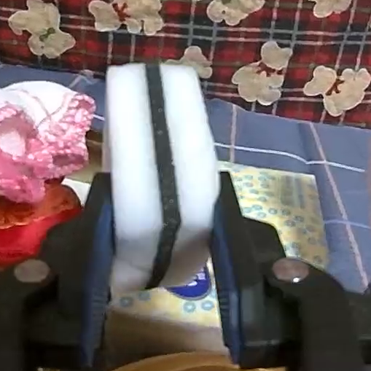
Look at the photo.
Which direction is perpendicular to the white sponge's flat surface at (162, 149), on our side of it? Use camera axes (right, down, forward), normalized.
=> x=0.18, y=-0.47, z=-0.87
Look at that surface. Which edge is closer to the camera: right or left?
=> the left edge
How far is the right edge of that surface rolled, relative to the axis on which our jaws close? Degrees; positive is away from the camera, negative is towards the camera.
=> 7
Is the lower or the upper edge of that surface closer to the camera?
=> the lower edge
